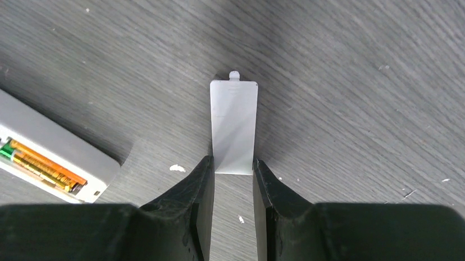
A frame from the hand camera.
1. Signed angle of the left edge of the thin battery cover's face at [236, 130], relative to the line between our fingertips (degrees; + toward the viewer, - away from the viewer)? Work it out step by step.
Normal (right, down, forward): x=-0.04, y=0.55, z=-0.84
Line between the fingertips: x=1.00, y=0.00, z=-0.03
Result: -1
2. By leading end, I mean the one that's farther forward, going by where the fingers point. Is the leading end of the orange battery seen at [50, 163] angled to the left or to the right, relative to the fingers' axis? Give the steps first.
Ends: left [9, 141]; right [85, 183]
Axis, right to left (right, down, forward): x=-0.76, y=-0.59, z=-0.26
Fingers: x=0.02, y=-0.76, z=0.65
Result: To the left
